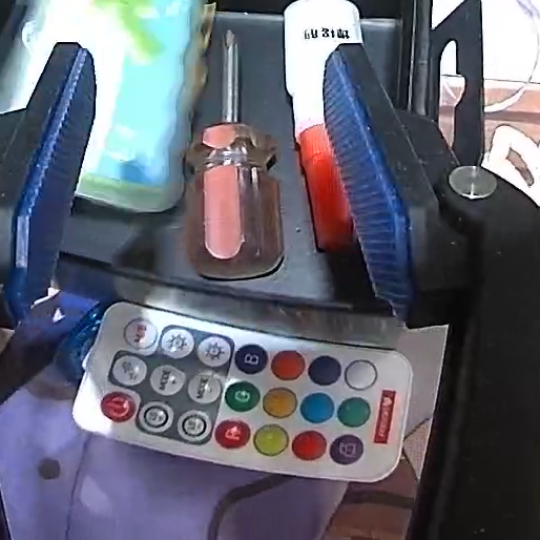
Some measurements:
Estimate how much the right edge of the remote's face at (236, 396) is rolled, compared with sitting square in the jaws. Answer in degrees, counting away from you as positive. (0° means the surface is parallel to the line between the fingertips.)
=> 2
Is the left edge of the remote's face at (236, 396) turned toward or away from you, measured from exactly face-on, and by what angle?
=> 4° toward.
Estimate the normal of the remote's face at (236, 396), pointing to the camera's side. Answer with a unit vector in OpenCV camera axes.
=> x=0.12, y=-0.26, z=-0.96
